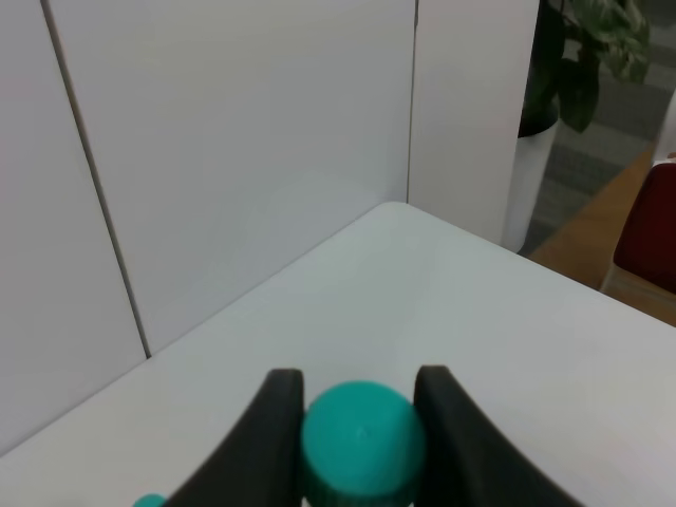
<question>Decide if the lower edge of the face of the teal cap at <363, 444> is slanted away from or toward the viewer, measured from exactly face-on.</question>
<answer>Toward</answer>
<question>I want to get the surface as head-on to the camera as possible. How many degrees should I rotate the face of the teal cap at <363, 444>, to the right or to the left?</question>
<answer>Turn it 8° left</answer>
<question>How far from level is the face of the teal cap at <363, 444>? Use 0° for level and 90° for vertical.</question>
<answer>5°</answer>
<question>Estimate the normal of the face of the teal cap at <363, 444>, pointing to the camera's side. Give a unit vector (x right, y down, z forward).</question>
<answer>x=0.08, y=-0.80, z=-0.60</answer>
